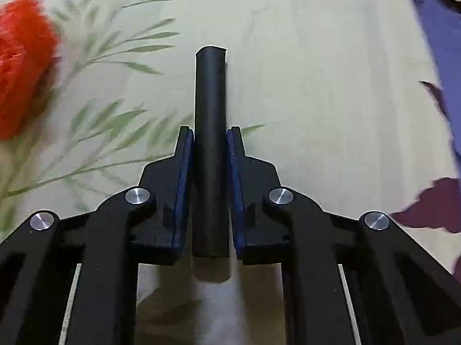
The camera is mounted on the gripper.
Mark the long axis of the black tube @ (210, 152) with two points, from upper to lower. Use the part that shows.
(212, 46) and (209, 257)

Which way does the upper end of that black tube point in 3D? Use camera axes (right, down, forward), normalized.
x=-0.02, y=-0.96, z=0.29

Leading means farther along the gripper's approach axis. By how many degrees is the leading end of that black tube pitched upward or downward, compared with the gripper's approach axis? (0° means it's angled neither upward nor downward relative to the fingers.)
up by 38°

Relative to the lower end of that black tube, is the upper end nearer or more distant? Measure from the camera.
more distant

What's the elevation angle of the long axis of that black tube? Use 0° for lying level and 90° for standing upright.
2°

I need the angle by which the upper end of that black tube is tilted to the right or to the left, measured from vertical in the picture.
right by 1°

